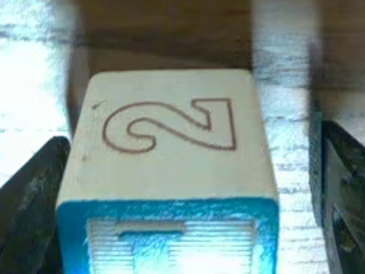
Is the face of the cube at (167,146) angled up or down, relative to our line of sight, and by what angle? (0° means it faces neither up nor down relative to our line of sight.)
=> 47° up
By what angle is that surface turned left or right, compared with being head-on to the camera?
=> 2° left
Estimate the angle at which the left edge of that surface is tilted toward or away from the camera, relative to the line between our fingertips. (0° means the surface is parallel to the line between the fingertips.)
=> 1° away
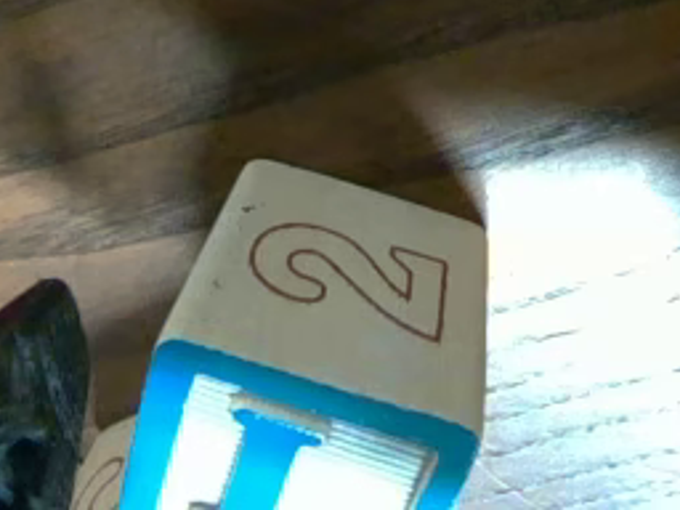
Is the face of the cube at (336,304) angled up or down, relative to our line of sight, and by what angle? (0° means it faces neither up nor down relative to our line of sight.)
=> 44° up
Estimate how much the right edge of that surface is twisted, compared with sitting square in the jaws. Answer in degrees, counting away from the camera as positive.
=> 16
